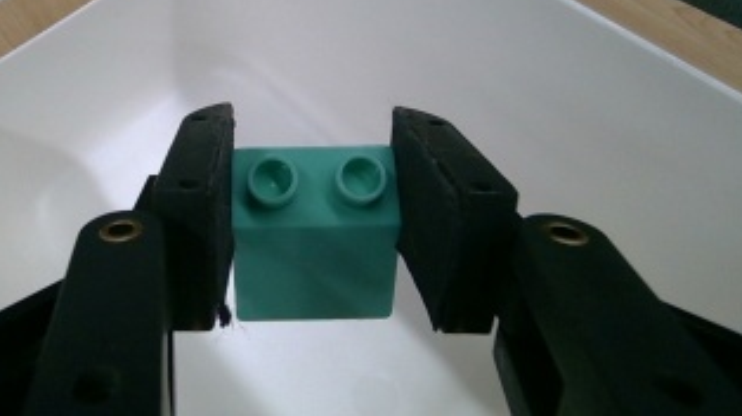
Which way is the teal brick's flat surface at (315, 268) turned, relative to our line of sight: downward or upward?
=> Down.
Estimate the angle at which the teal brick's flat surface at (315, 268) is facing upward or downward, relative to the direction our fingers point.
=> Down by 10°.
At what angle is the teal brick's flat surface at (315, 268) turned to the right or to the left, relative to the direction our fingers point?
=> Left by 2°.
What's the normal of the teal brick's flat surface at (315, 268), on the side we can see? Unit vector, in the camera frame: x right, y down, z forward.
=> [0.13, 0.59, -0.79]
